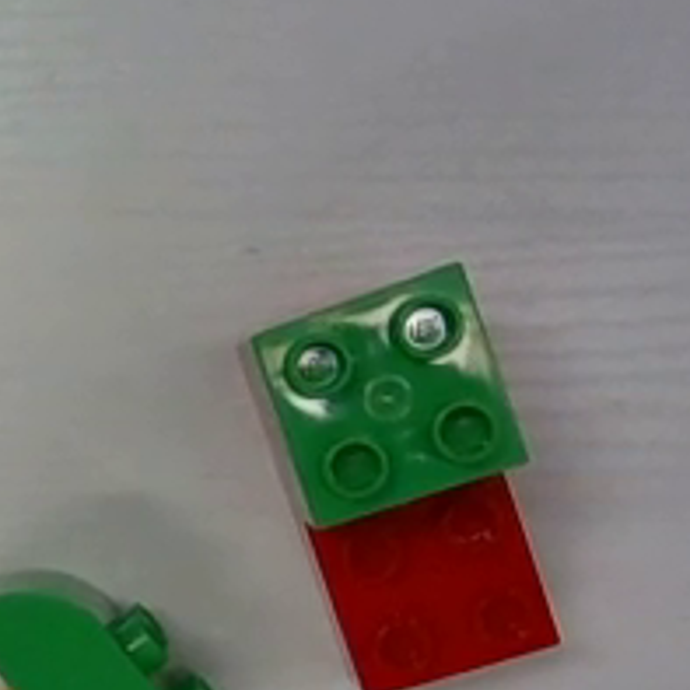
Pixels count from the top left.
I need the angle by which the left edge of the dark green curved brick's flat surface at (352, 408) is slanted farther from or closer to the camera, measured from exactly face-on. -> Closer by 6 degrees.
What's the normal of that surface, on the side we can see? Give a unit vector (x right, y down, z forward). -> (0.11, -0.07, -0.99)
